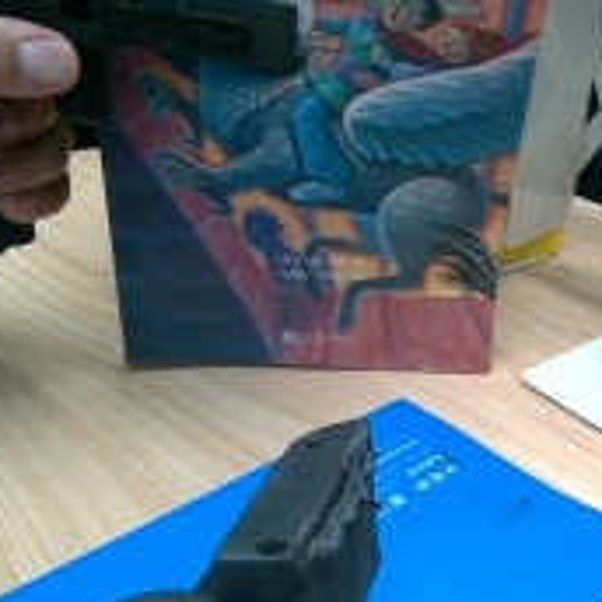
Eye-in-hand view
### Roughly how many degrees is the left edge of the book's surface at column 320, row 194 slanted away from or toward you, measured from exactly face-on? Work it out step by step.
Normal (right, down, forward): x=-0.06, y=0.38, z=-0.92
Result: away by 2°

